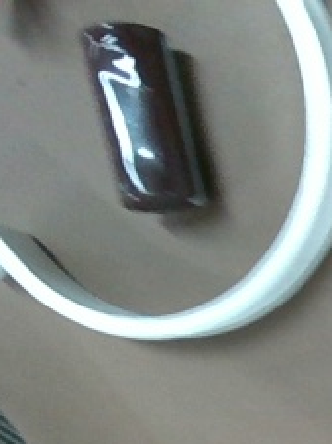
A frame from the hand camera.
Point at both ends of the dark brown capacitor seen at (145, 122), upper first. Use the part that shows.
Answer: (124, 23) and (163, 211)
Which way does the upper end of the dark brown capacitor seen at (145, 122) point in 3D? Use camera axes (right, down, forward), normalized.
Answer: [-0.12, -0.98, 0.16]
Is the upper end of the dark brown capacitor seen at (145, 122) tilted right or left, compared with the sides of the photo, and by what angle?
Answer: 12° left
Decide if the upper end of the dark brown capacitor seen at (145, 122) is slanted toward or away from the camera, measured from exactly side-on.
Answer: Away
